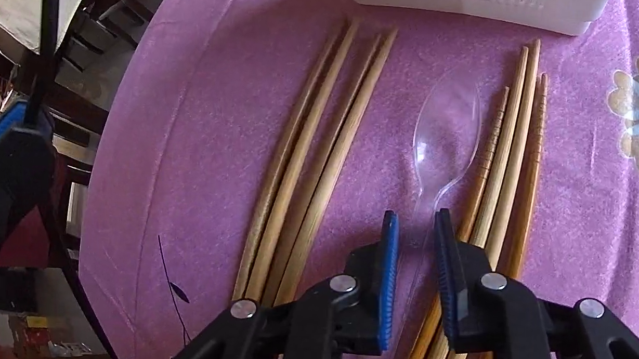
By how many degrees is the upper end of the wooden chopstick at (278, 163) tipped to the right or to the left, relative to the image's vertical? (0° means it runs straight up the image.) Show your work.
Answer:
Ends: upper (337, 29); lower (236, 302)
Result: 20° to the right
